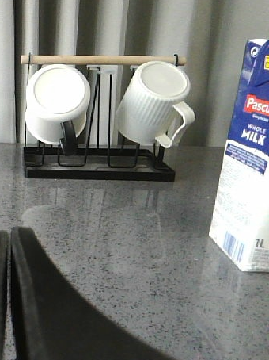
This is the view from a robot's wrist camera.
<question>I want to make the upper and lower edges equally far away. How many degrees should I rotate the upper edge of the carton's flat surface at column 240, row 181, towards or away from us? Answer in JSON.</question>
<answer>{"turn": "towards", "degrees": 6}</answer>
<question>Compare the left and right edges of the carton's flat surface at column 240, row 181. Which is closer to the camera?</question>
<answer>Right.</answer>
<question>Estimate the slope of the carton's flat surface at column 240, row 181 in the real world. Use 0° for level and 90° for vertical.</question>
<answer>86 deg.</answer>
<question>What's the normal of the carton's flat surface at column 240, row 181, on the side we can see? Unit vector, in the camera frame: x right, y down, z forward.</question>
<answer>(-0.93, -0.06, -0.35)</answer>
